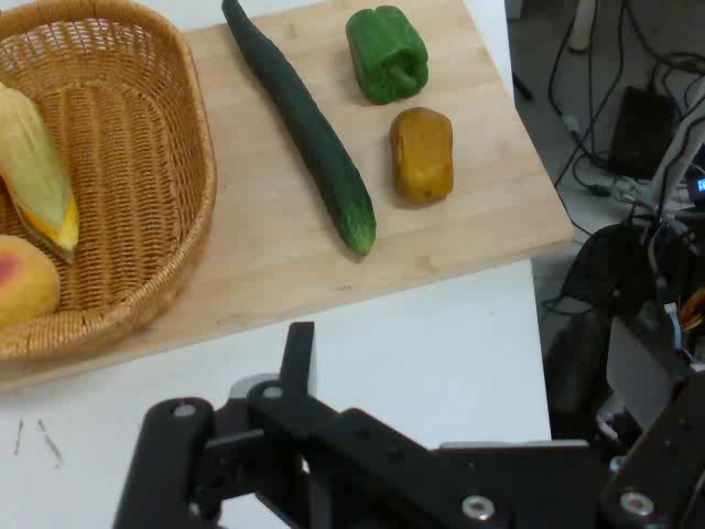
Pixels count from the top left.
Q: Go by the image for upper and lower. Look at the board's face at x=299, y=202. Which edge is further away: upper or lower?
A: The upper edge
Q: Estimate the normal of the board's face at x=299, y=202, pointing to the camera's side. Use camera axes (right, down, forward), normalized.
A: x=-0.05, y=-0.49, z=-0.87
